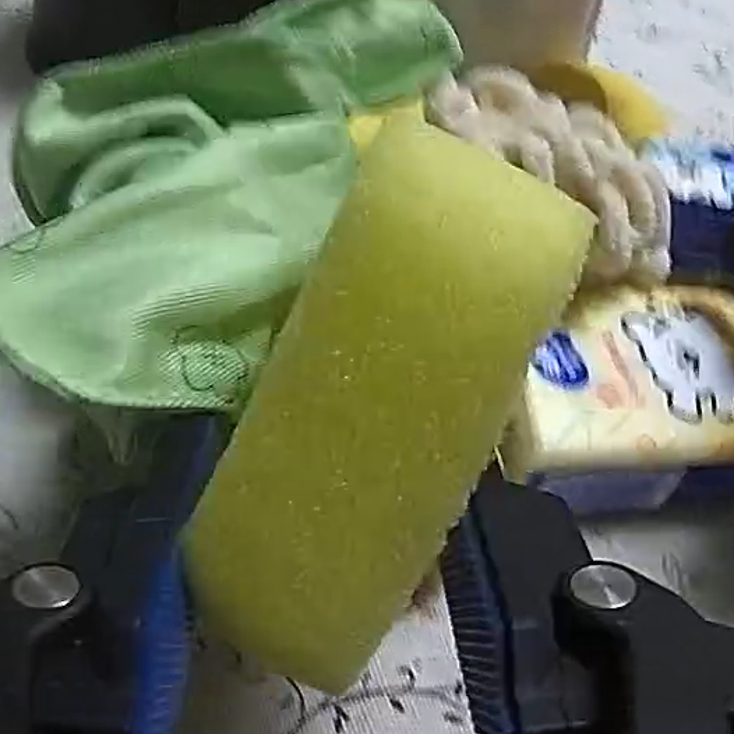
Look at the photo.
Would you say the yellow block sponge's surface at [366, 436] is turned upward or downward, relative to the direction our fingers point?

Up

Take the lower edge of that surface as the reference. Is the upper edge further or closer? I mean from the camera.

Closer

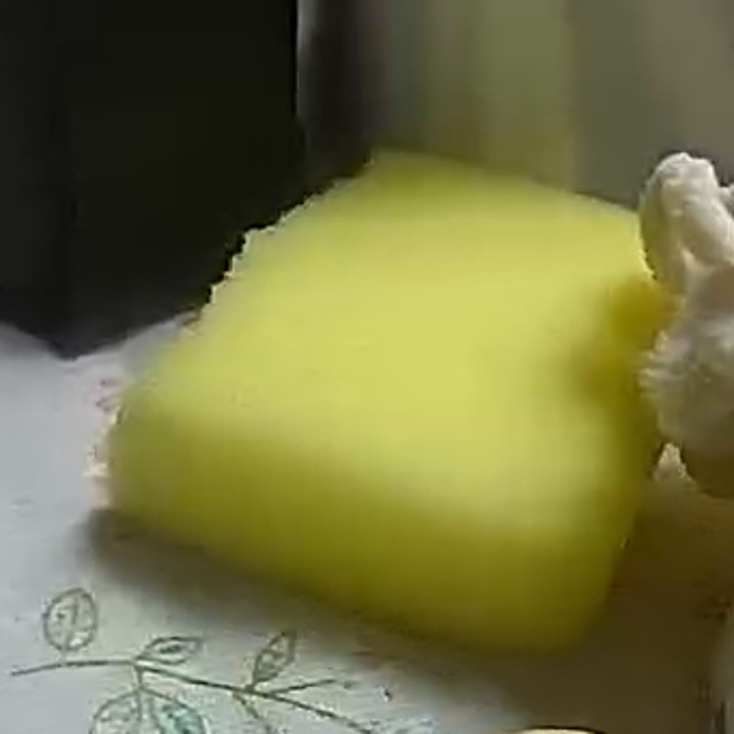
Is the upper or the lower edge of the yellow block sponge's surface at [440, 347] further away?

Upper

